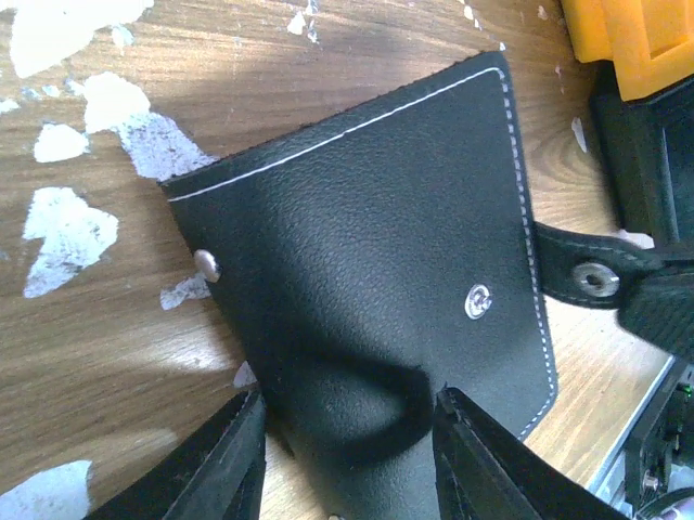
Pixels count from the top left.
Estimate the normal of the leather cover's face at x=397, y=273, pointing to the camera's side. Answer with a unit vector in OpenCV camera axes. (0.50, 0.18, -0.85)
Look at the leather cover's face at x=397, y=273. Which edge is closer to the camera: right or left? the left edge
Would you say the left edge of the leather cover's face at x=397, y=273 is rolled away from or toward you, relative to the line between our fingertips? toward me
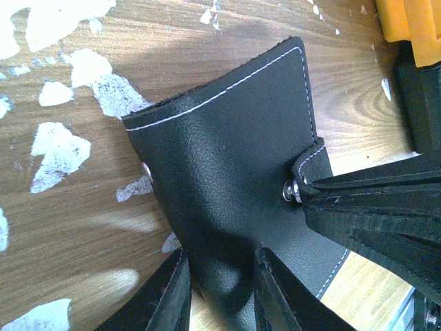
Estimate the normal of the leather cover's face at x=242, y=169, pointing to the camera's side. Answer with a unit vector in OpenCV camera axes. (0.65, 0.12, -0.75)
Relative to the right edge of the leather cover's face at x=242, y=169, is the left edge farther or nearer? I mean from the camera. nearer
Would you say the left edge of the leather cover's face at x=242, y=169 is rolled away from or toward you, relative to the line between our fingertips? toward me
